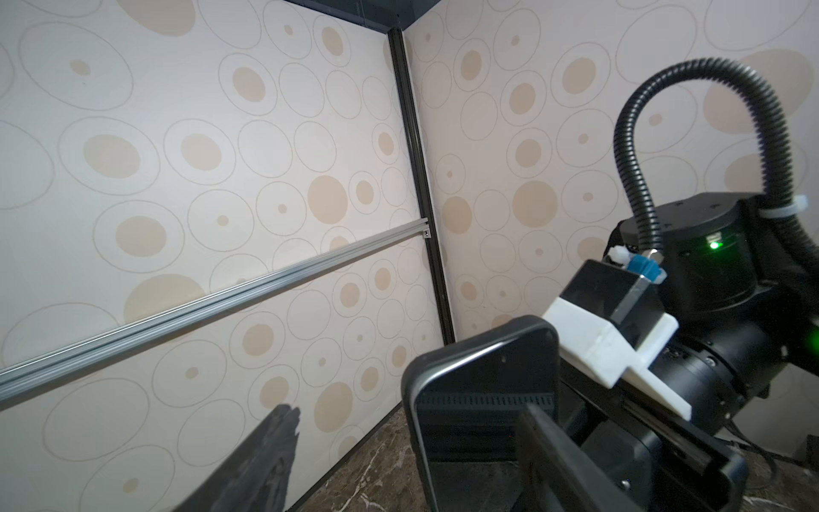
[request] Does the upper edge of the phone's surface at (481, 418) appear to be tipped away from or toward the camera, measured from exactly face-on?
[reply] toward the camera
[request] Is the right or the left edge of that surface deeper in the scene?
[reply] the right edge
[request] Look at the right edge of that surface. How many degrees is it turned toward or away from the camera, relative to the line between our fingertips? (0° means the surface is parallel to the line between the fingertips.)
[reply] away from the camera by 19°
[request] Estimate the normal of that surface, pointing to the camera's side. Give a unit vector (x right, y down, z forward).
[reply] (0.35, 0.21, -0.91)
